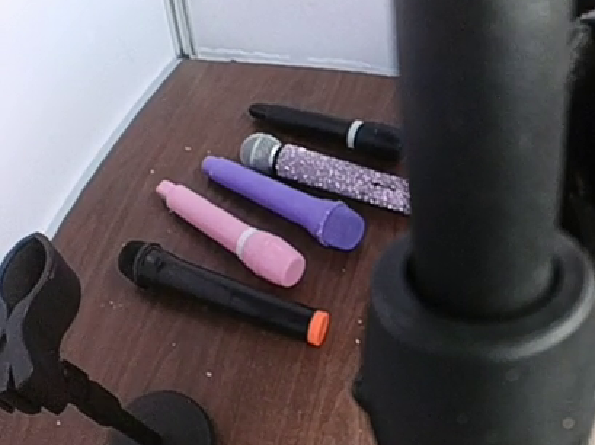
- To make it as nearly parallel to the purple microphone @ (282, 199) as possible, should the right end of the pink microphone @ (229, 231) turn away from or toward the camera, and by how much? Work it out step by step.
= Ends: right (301, 277); left (159, 184)
Axis, left to right (right, down, forward): (0.72, 0.40, -0.56)
Other ends: right (362, 237); left (203, 161)
Other axis, left to right: (0.75, 0.36, -0.55)
Result: Turn it 1° away from the camera.
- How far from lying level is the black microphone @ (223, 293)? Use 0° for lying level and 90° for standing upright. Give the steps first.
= Ends: right (327, 330); left (120, 252)
Axis, left to right (right, down, forward): (0.91, 0.28, -0.32)
Up: (-0.13, -0.64, -0.76)
Result: 4°.
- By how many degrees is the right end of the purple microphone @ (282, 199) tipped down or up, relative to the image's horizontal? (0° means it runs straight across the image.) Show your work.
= Ends: right (362, 237); left (203, 161)
Result: 25° down.
